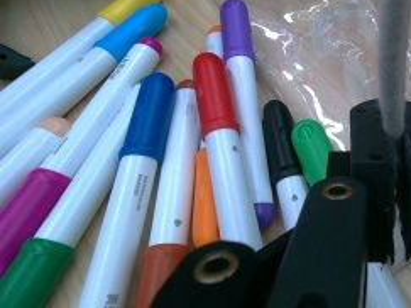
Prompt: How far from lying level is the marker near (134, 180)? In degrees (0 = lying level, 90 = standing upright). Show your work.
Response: Ends: upper (161, 73); lower (102, 306)
Axis, lower to upper (right, down, forward): x=0.12, y=-0.93, z=0.36
Up: x=-0.22, y=-0.49, z=-0.84
Result: 7 degrees

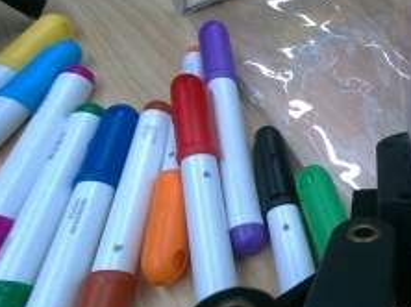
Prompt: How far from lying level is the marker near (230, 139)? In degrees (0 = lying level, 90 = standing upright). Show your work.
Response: Ends: upper (211, 21); lower (250, 254)
Axis, lower to upper (right, down, forward): x=-0.10, y=-0.82, z=0.56
Up: x=-0.24, y=-0.59, z=-0.77
Result: 4 degrees

